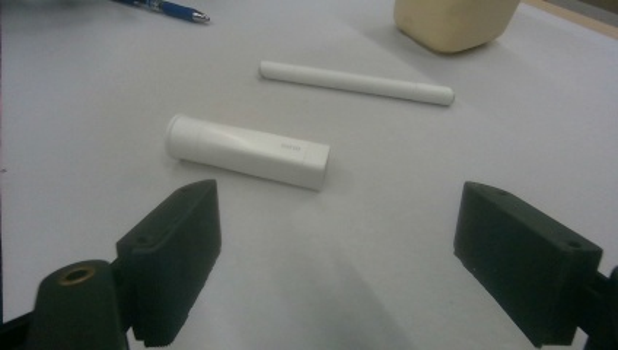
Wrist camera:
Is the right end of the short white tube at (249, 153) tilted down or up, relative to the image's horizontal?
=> down
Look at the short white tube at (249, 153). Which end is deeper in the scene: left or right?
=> left
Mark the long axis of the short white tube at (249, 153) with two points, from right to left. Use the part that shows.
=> (326, 169) and (166, 135)
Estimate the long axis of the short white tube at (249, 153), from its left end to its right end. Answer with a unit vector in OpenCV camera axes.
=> (0.97, 0.21, -0.10)
